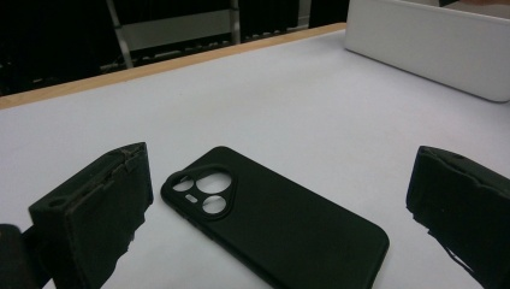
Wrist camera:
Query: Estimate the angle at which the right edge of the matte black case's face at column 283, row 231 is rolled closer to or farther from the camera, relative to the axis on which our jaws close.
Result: 0°
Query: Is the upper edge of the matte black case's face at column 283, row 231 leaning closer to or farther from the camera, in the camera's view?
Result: Farther from the camera
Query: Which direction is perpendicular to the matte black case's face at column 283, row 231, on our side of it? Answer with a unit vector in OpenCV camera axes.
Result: [0.00, -0.77, -0.63]
